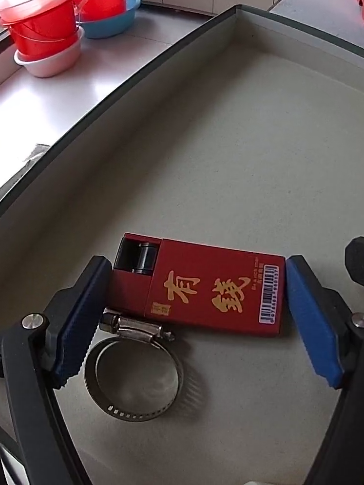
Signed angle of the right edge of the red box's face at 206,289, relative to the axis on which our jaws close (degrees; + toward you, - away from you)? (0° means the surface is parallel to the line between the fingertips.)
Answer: 0
